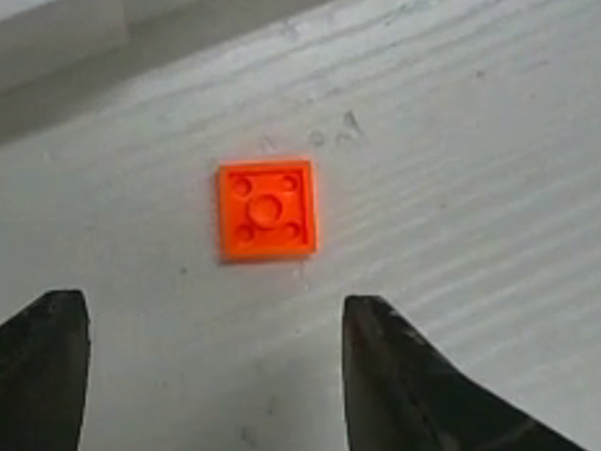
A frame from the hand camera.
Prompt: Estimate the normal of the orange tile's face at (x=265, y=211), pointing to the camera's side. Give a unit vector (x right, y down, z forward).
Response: x=0.07, y=-0.06, z=-1.00

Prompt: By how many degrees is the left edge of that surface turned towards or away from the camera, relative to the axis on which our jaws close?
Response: 2° towards.

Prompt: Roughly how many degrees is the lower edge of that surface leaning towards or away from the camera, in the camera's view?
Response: 4° towards.

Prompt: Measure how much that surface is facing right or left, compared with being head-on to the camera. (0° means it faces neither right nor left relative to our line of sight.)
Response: 2° right.

